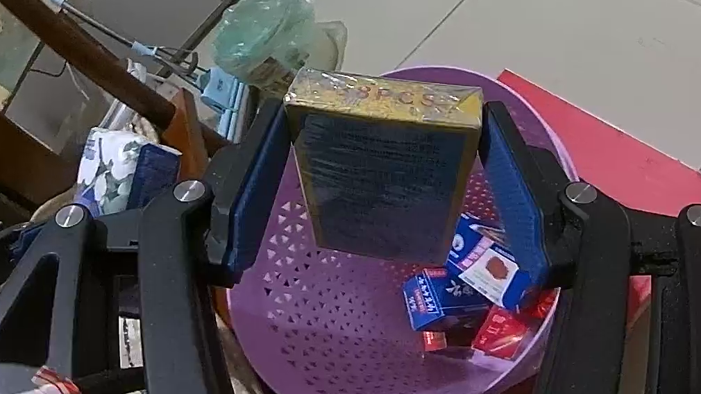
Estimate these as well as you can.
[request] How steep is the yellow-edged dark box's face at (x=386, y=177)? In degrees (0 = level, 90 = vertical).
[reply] 73°.
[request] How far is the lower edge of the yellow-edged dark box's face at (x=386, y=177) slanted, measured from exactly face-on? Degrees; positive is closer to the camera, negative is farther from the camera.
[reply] -51
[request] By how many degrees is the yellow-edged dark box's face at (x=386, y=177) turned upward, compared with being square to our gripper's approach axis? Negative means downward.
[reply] -12
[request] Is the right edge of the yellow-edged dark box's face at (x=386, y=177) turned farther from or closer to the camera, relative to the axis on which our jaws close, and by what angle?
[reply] Closer by 10°.
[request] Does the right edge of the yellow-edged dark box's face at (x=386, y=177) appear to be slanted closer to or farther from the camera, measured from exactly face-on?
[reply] Closer.
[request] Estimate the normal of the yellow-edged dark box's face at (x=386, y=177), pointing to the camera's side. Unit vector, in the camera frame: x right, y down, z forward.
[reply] (-0.22, 0.79, -0.57)
